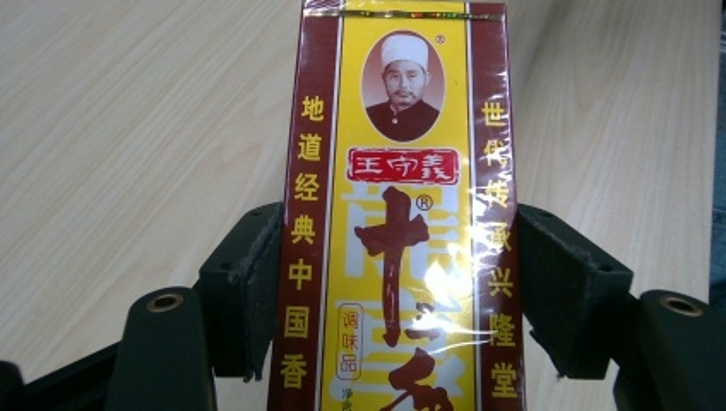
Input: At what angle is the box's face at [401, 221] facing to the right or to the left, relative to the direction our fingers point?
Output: 0 deg.
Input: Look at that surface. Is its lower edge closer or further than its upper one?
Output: Closer.
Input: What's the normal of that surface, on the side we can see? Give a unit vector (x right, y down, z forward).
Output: (0.00, -0.24, -0.97)
